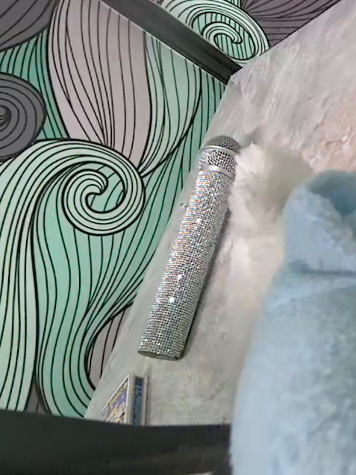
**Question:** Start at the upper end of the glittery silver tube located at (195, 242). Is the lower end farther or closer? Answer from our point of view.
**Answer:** closer

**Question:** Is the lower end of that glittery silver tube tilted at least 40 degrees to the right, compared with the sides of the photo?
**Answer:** no

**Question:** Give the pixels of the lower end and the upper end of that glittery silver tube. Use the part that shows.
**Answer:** (159, 357) and (227, 137)

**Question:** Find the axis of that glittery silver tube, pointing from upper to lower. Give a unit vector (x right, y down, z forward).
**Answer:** [-0.28, 0.92, -0.27]

